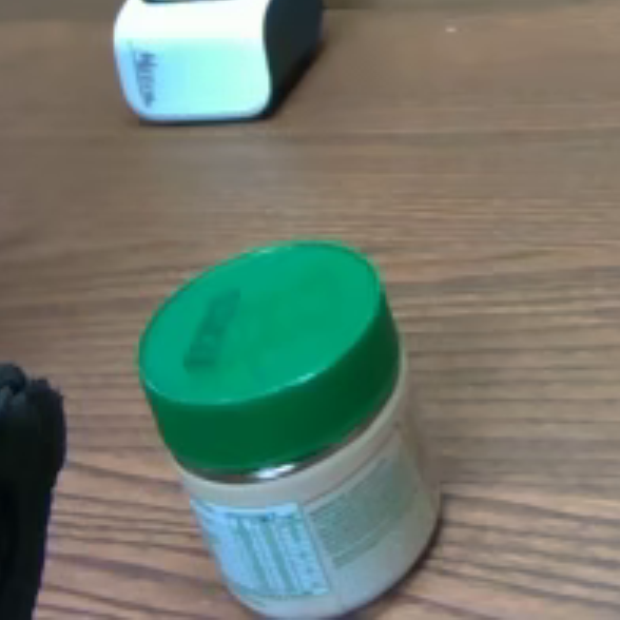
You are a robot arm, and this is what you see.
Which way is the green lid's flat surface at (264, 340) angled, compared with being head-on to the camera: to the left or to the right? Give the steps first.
Normal (right, down, forward): x=-0.26, y=-0.76, z=-0.59
Result: Left.

